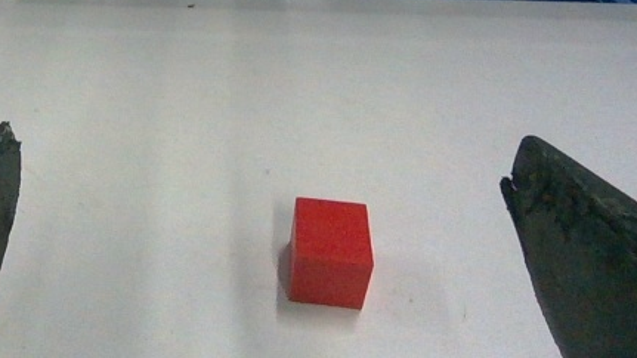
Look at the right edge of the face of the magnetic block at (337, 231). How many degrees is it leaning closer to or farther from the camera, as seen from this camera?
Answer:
7° farther.
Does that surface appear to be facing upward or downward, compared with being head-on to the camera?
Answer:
Up.
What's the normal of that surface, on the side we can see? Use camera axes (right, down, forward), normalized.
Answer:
x=0.08, y=-0.65, z=-0.76
